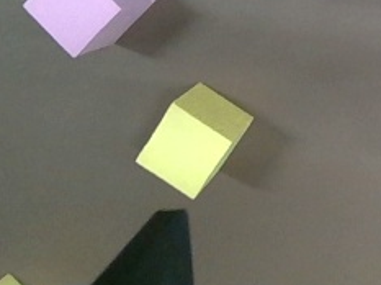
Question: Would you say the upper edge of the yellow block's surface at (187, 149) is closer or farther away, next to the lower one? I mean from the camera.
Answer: Closer.

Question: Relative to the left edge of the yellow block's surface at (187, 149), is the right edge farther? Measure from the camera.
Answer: No.

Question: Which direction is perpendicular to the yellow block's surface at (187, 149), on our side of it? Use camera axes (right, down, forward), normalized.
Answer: [-0.39, 0.33, -0.86]

